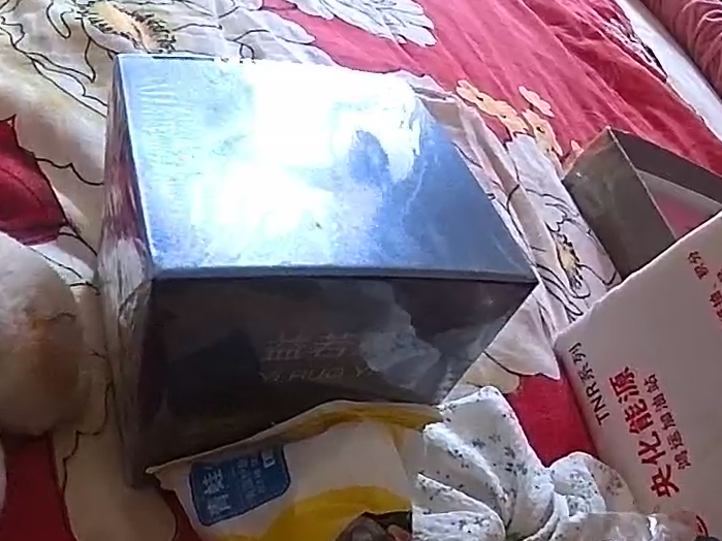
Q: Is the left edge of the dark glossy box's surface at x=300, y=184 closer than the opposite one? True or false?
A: True.
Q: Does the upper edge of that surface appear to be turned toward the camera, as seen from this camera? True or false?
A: False.
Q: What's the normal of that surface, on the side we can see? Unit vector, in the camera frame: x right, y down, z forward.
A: x=0.35, y=-0.66, z=-0.67
